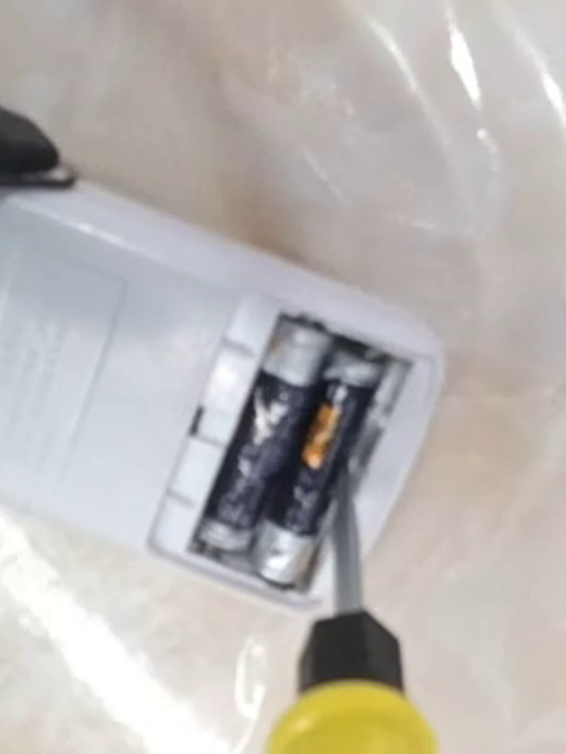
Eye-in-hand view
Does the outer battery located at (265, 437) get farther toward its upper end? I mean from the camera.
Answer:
no
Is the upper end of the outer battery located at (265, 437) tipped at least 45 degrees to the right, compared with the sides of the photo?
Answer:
no
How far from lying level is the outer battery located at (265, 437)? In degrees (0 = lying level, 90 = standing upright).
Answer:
12 degrees
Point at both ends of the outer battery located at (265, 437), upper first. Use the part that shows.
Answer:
(314, 326) and (215, 549)
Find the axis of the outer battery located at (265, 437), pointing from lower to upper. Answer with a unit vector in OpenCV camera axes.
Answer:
x=0.38, y=-0.86, z=-0.35
